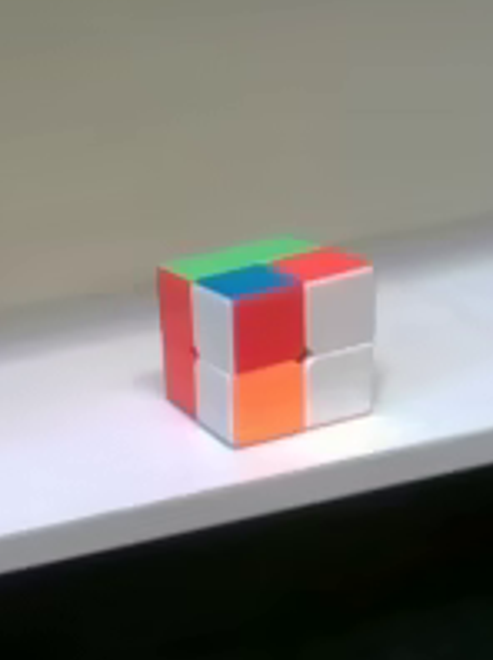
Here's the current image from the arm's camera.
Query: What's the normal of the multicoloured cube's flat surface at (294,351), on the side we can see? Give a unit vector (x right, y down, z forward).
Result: [0.46, 0.31, -0.83]
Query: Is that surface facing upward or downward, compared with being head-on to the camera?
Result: Down
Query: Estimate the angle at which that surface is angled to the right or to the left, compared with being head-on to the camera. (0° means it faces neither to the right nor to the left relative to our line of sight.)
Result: 31° right
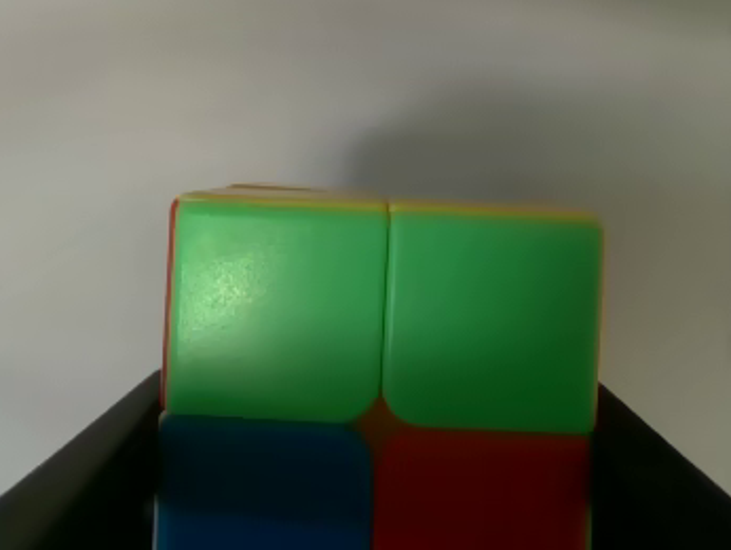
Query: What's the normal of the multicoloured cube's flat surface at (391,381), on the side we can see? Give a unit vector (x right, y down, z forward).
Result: [-0.03, 0.09, -1.00]
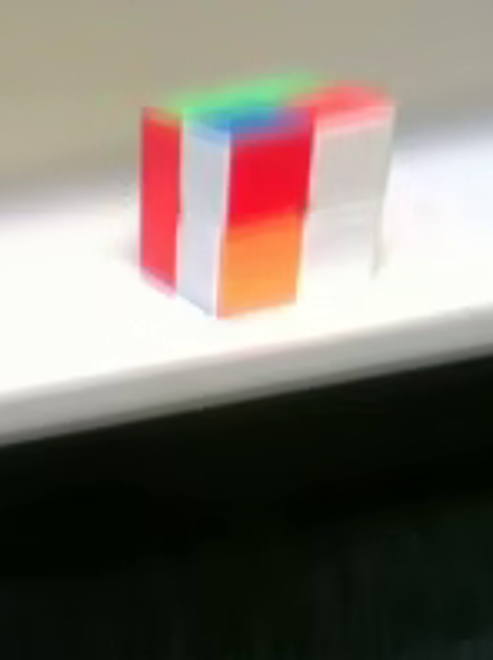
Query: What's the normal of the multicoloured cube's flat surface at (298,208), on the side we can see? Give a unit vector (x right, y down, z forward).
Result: [0.47, 0.37, -0.81]
